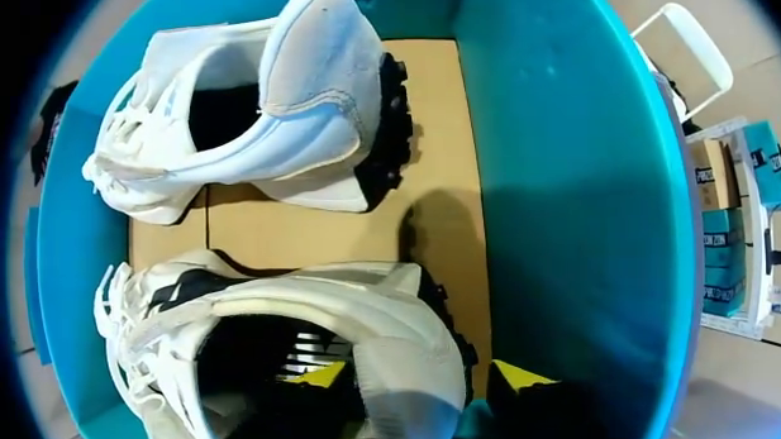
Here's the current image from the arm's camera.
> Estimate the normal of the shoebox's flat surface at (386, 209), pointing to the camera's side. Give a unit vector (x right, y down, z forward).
(-0.07, -0.12, -0.99)
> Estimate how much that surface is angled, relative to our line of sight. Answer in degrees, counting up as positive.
9
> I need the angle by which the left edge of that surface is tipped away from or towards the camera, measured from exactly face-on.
5° away.
